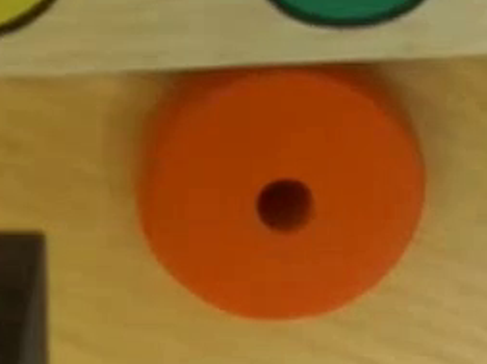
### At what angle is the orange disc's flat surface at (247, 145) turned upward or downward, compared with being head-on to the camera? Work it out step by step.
Normal (right, down, forward): x=0.09, y=0.44, z=-0.89
Result: 25° downward

